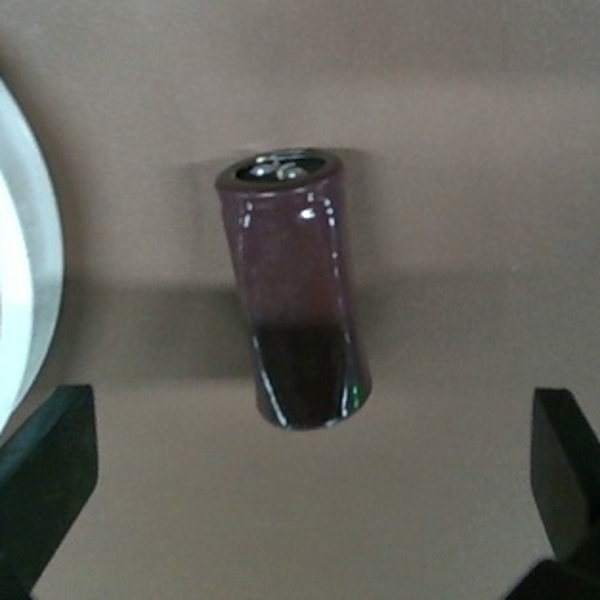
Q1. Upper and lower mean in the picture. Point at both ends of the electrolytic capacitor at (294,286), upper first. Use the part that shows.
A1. (274,150) and (315,429)

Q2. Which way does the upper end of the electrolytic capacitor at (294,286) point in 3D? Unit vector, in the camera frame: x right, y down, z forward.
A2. x=-0.14, y=-0.89, z=-0.43

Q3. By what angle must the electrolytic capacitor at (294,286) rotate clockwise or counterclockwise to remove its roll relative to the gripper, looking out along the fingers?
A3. Turn it 5° clockwise.

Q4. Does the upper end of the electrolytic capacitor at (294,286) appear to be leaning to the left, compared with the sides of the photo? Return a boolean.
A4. True

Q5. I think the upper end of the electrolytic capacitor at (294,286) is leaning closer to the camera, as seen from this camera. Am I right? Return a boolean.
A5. True

